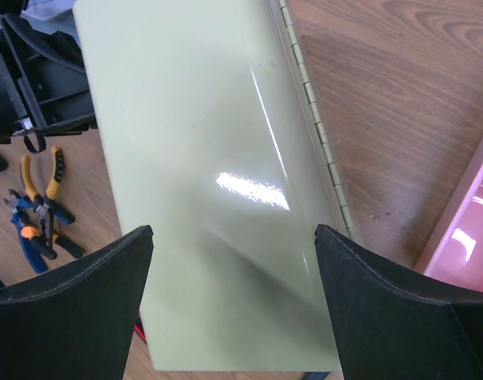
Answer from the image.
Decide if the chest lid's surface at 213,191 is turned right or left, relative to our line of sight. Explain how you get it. Normal (right, down, forward): (-0.47, 0.03, -0.88)
Result: Left
